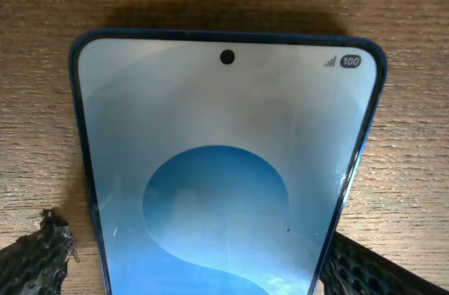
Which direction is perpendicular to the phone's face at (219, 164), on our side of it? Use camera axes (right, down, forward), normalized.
(0.09, 0.41, -0.91)
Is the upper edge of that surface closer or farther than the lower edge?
closer
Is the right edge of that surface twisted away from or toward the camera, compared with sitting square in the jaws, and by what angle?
0 deg
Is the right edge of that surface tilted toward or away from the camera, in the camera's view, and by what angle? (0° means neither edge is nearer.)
away by 5 deg
